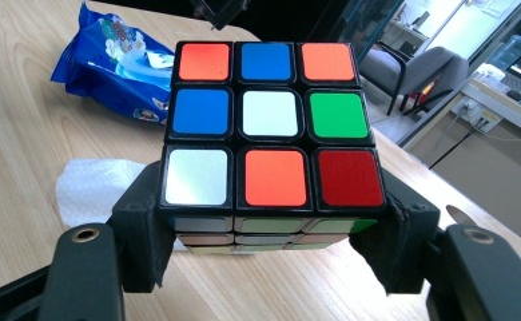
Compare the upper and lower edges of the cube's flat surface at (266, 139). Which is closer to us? Lower
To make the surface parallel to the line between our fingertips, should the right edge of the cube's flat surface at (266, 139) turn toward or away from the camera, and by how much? Turn it toward the camera by 1°
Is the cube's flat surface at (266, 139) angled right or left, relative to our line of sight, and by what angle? Right by 7°
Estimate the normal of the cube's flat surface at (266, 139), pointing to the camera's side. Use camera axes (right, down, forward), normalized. (0.10, -0.39, -0.92)
